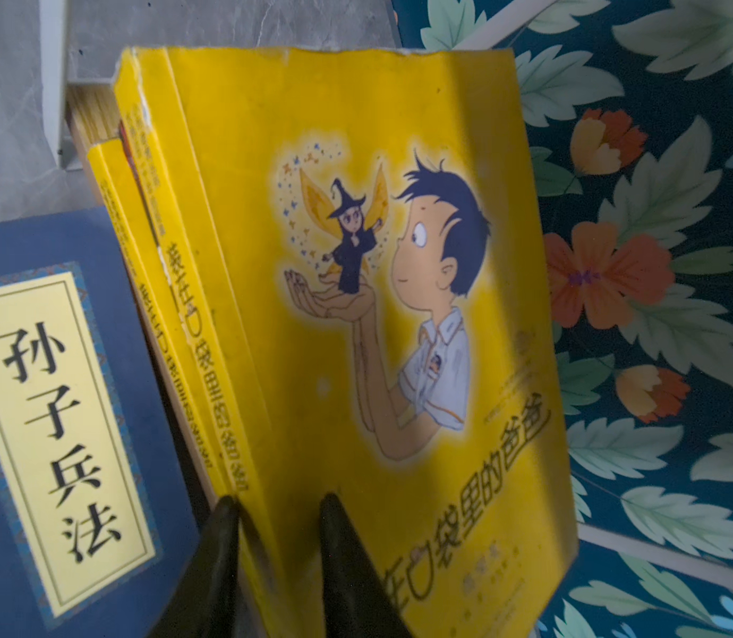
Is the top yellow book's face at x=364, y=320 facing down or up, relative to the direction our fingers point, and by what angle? Up by 27 degrees.
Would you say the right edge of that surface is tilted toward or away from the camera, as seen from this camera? Away.
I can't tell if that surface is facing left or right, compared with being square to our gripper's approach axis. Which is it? Right.
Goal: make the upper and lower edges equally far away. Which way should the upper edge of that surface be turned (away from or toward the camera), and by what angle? Turn it away from the camera by 1 degree.
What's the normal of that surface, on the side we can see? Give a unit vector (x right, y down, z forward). (0.70, 0.01, -0.71)
